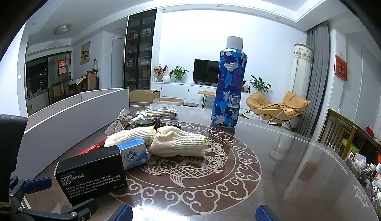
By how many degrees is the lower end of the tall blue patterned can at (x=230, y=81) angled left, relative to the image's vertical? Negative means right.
9
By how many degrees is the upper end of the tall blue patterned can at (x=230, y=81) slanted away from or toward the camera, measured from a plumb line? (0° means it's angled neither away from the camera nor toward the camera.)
away by 1 degree
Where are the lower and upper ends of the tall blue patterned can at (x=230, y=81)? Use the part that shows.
(x=222, y=126) and (x=236, y=36)
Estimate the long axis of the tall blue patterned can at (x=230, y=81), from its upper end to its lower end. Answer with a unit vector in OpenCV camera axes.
(-0.09, 0.97, 0.23)
